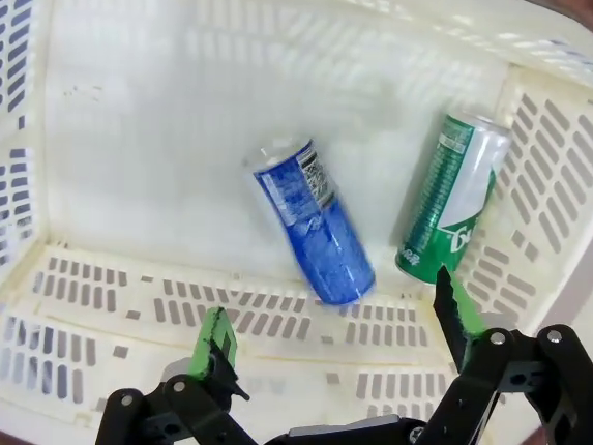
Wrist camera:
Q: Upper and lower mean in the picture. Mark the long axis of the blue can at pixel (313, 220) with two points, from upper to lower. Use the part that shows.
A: (273, 138) and (353, 302)
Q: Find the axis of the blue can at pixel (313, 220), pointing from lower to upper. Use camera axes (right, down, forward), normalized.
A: (-0.42, -0.82, -0.40)
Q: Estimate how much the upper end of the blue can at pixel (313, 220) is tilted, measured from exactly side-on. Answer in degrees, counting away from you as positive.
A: -26
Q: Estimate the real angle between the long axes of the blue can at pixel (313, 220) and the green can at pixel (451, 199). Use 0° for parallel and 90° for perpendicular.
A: 37°.
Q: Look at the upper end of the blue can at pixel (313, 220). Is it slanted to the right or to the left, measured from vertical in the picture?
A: Left.
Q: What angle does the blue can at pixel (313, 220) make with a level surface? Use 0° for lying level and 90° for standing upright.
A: 5°.
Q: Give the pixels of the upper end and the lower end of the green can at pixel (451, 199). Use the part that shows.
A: (481, 117) and (417, 279)
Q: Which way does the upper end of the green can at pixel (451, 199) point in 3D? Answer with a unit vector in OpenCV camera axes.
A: (0.21, -0.86, -0.46)
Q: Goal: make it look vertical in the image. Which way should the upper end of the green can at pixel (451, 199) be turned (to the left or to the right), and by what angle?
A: Turn it left by 22°.
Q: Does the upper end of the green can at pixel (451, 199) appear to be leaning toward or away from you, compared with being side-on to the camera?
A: Toward.
